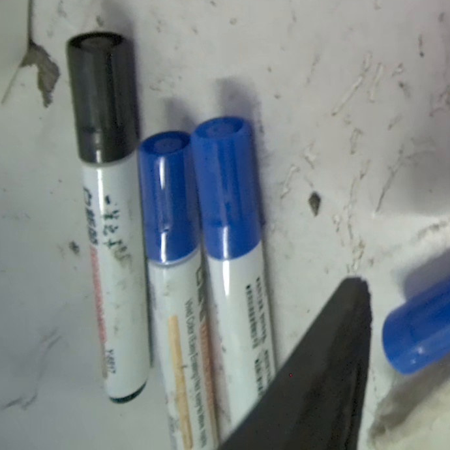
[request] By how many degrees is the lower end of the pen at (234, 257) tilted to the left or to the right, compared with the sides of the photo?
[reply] 6° to the right
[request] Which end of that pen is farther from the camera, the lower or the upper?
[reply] the lower end
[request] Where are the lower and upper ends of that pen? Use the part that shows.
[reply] (252, 423) and (219, 118)
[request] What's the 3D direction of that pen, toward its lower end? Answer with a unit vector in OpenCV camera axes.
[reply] [0.15, 0.79, 0.60]
